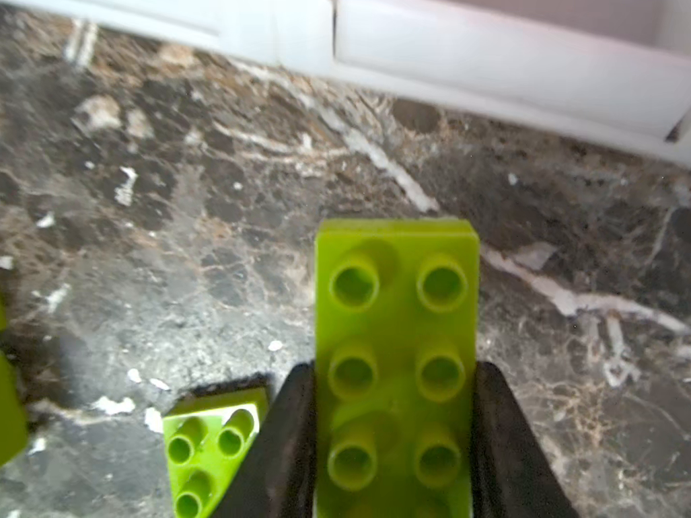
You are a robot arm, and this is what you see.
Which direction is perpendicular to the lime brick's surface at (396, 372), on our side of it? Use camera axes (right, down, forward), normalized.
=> (-0.06, 0.22, -0.97)
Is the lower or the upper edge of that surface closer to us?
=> Upper.
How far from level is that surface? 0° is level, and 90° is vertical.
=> 5°.
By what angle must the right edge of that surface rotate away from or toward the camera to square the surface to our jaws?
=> Turn it toward the camera by 1°.
